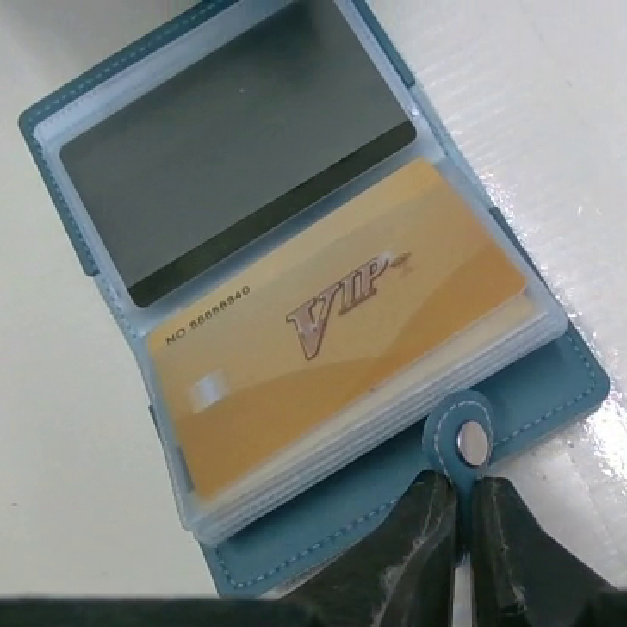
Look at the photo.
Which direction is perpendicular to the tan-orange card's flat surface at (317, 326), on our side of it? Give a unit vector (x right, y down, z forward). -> [-0.41, -0.44, -0.80]
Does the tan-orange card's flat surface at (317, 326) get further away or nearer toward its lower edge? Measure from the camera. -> nearer
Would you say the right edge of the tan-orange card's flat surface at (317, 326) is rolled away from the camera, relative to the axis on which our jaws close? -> no
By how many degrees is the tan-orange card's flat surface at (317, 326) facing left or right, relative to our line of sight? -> left by 27°
